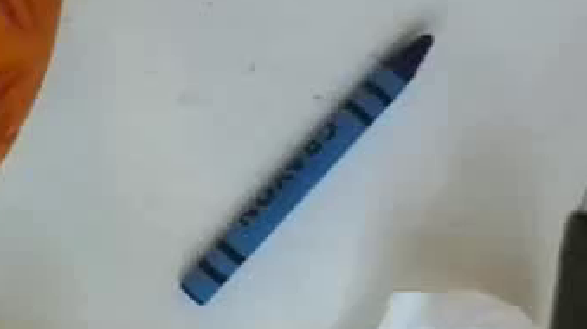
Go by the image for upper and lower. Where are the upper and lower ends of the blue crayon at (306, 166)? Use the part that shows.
(430, 32) and (187, 296)
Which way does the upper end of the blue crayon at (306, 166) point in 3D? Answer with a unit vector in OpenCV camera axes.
[0.66, -0.74, 0.09]
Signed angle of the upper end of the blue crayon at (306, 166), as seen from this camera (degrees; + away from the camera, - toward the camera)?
6
